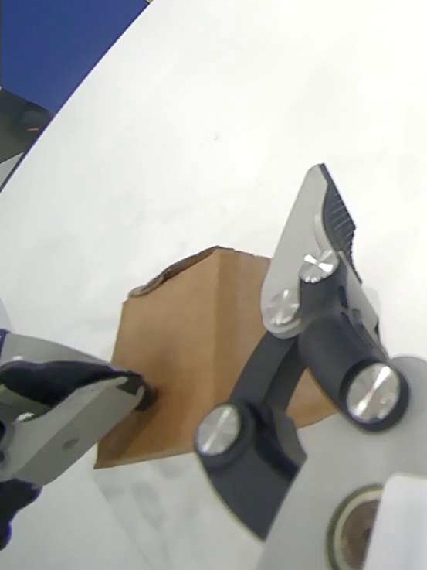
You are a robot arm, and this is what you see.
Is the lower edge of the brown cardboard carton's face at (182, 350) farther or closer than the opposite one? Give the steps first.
Normal (right, down, forward): (-0.83, -0.26, -0.49)
Result: Closer.
